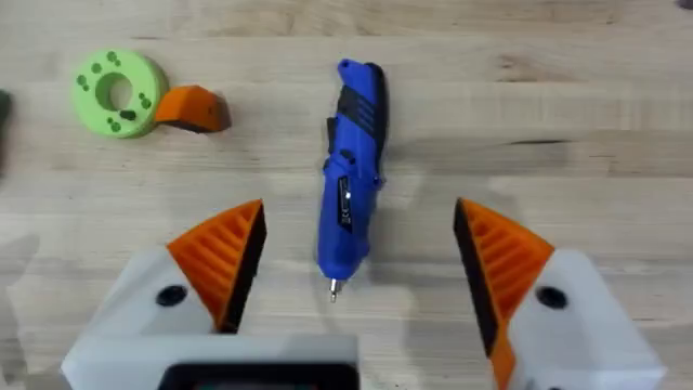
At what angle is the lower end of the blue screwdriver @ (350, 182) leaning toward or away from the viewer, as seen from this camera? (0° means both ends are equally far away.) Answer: 2 degrees toward.
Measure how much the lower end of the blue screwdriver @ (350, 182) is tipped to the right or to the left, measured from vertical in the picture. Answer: 8 degrees left.
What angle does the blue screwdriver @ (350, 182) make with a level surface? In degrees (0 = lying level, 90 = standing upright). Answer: 3 degrees.
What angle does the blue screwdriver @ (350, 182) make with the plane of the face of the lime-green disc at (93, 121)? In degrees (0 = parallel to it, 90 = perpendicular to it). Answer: 3 degrees.
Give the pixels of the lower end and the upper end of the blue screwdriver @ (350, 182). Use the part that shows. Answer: (334, 301) and (367, 62)
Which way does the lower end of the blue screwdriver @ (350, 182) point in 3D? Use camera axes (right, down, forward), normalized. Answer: [-0.14, 0.99, 0.00]
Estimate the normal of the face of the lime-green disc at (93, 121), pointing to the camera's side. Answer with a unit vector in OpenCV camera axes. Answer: [-0.06, 0.05, -1.00]
